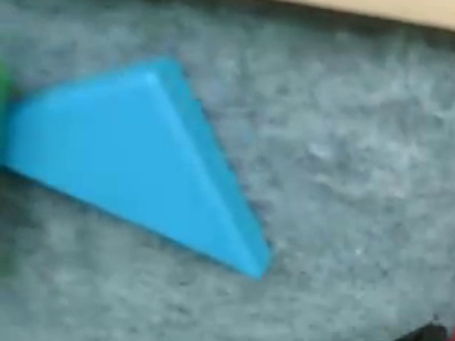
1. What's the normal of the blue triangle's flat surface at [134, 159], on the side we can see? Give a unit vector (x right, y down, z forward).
[-0.29, 0.44, -0.85]
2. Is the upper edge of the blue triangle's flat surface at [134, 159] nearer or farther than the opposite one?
nearer
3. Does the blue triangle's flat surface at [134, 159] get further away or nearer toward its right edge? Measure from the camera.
nearer
